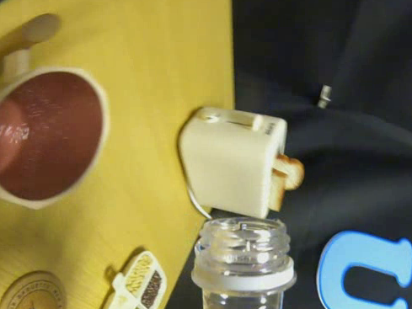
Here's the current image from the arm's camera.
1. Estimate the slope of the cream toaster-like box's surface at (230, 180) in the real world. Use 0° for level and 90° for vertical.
83°
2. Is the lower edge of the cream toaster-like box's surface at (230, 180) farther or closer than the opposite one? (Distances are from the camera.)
farther
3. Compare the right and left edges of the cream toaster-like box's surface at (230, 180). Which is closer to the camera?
the right edge
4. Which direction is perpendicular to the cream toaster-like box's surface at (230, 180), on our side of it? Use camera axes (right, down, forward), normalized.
[-0.40, 0.61, -0.69]
